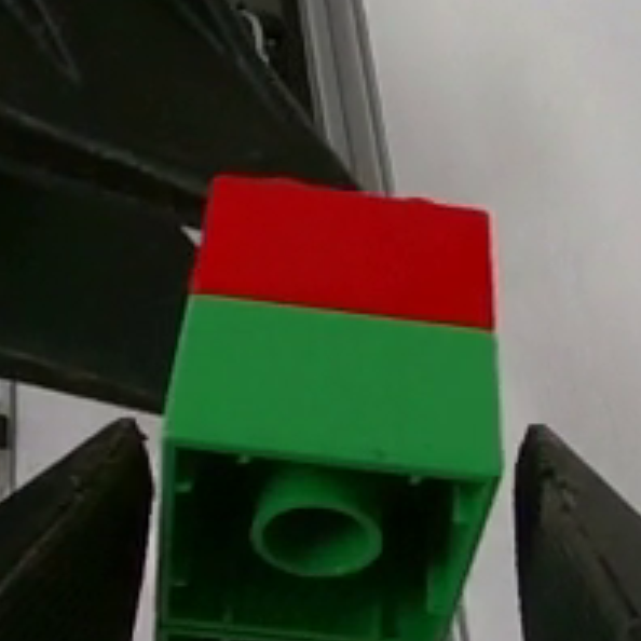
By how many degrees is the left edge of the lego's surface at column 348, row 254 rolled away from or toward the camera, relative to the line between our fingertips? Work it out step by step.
Normal (right, down, forward): [0.06, -0.69, -0.73]
Line between the fingertips: [1.00, 0.01, -0.05]
Result: Toward the camera by 5 degrees.
